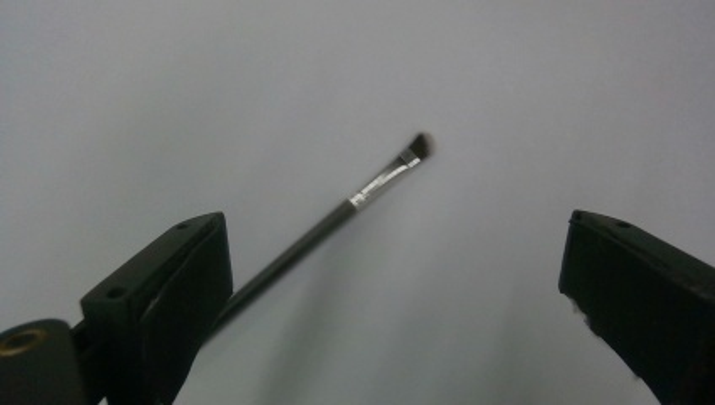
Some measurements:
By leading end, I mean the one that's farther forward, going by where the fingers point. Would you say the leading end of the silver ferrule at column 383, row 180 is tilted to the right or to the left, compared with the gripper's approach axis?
to the right
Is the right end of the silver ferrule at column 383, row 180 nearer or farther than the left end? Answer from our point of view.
farther
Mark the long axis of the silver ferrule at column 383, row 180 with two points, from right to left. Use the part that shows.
column 414, row 153 and column 353, row 205
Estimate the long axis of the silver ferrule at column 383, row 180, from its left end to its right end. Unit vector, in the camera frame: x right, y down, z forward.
(0.75, -0.64, 0.18)
